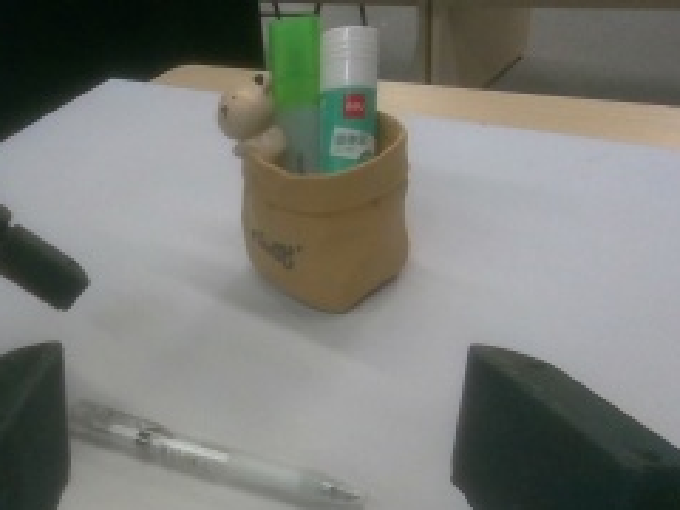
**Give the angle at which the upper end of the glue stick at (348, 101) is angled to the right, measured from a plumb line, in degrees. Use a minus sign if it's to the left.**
5

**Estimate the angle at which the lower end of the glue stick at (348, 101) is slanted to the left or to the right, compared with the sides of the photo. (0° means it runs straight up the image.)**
Left by 1 degree

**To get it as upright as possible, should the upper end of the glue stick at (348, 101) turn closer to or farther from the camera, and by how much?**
Turn it closer to the camera by 35 degrees

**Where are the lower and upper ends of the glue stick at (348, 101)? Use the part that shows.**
(347, 171) and (349, 26)

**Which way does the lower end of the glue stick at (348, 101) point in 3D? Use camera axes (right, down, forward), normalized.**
[0.00, 1.00, 0.02]

